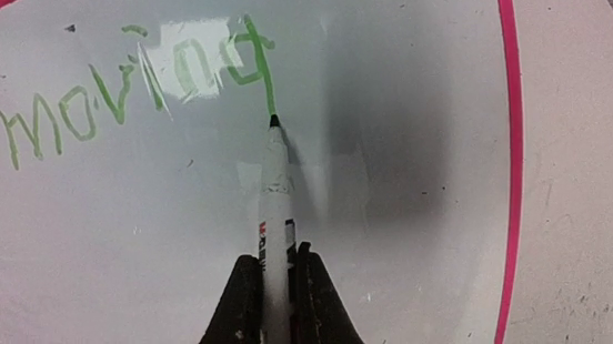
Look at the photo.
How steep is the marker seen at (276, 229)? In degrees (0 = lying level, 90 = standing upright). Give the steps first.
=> Ends: upper (273, 114); lower (279, 343)
Axis, lower to upper (right, down, forward): [-0.08, -0.64, 0.76]
Up: [-0.13, -0.43, -0.89]
Result: 23 deg
